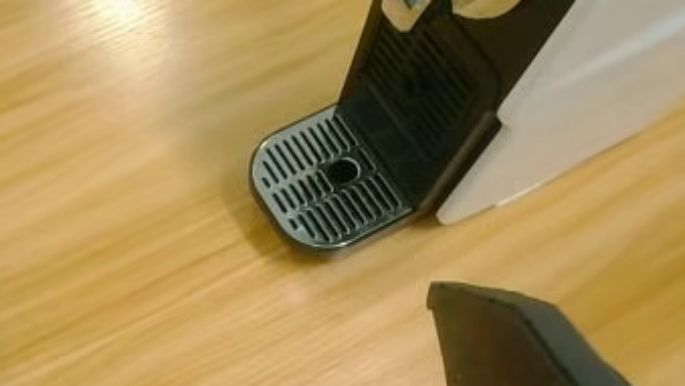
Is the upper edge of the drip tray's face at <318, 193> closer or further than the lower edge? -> further
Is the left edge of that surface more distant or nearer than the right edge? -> nearer
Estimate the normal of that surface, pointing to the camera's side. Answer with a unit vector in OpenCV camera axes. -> (0.26, -0.51, -0.82)
